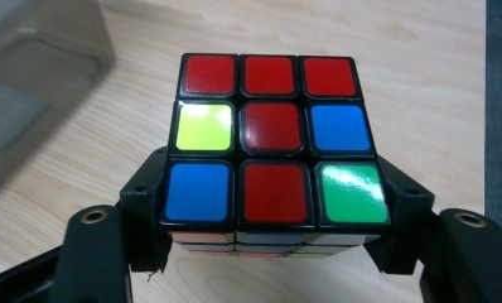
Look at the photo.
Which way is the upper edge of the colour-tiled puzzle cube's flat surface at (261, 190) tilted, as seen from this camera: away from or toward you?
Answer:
away
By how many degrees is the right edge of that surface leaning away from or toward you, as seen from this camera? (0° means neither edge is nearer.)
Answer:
5° away
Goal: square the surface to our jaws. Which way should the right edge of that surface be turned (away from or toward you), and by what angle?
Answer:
turn it 1° away from me
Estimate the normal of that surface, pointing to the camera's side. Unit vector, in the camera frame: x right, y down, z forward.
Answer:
x=0.04, y=-0.45, z=-0.89
